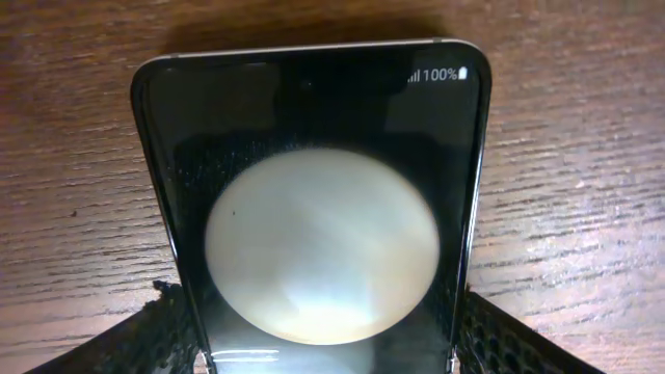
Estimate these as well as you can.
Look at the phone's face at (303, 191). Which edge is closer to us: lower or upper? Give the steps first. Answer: Normal (right, down, forward): [0.00, 0.27, -0.96]
Result: the upper edge
